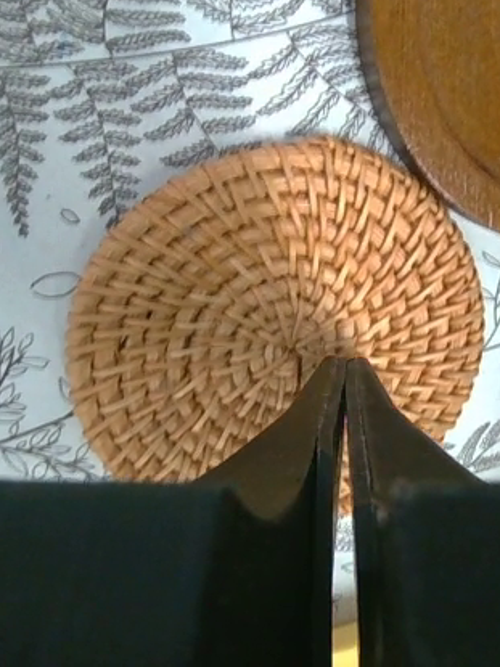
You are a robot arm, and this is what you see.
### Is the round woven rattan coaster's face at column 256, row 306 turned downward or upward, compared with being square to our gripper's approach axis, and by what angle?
35° upward

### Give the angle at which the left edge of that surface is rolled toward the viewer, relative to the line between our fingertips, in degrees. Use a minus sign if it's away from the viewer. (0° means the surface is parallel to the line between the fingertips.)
17

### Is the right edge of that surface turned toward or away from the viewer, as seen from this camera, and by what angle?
8° away from the viewer

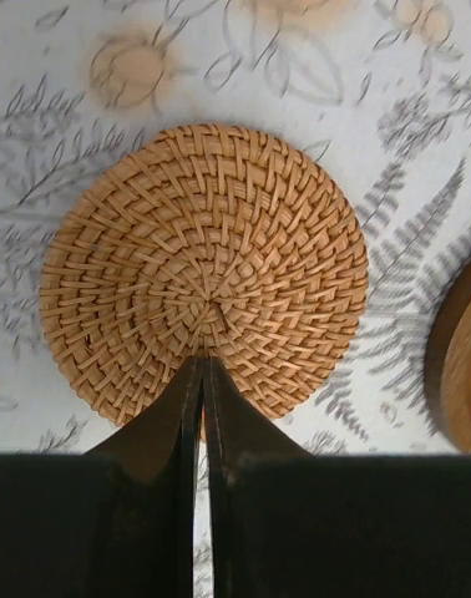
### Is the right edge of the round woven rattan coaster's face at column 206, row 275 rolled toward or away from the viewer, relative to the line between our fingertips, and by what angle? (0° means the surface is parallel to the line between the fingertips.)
10° away from the viewer

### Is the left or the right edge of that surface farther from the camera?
The right edge

